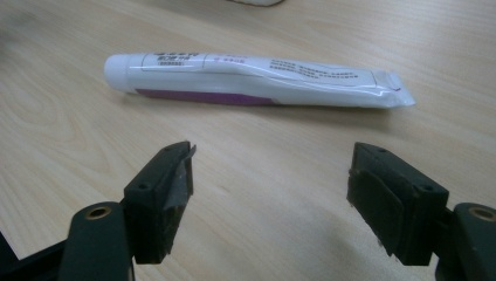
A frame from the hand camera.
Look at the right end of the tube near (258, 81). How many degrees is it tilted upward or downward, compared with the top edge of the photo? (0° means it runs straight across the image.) 4 degrees downward.
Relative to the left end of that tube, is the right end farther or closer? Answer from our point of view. Closer.
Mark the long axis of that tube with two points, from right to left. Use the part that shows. (416, 92) and (104, 71)
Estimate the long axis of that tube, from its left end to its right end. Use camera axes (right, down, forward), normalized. (0.98, 0.11, -0.18)
